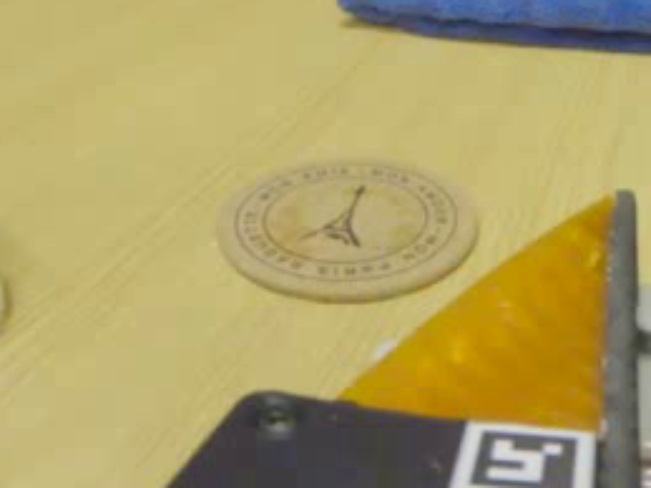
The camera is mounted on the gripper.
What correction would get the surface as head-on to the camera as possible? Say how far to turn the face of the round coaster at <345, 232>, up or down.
Turn it down by 52°.

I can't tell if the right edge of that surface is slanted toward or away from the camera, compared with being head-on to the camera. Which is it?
Toward.

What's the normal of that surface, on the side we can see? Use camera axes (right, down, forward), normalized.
(-0.14, -0.78, -0.61)

